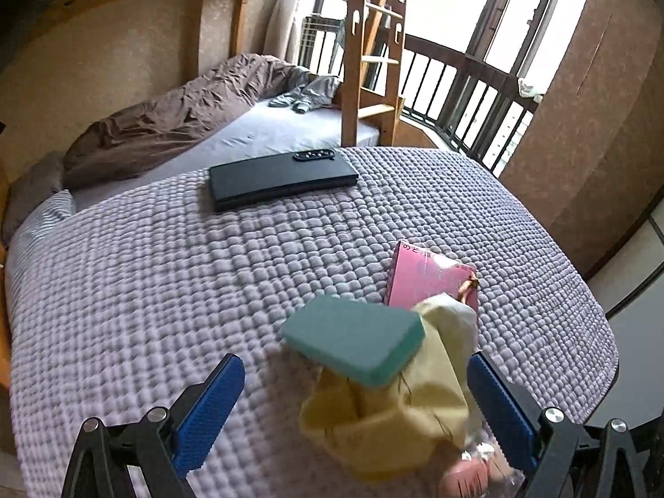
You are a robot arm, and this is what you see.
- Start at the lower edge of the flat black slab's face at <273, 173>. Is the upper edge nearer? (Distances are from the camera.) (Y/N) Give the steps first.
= Normal (right, down, forward): [0.14, -0.65, -0.75]
Result: N
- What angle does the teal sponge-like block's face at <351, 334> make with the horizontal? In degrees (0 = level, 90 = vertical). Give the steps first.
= Normal (right, down, forward): [-0.31, -0.89, -0.33]
Up: [0.14, -0.67, -0.73]
Result: 38 degrees
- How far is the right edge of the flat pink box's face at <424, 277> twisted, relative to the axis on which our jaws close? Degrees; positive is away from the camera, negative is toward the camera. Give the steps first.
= Normal (right, down, forward): [0.13, -0.70, -0.70]
Line between the fingertips: [1.00, 0.00, -0.06]
Result: 10
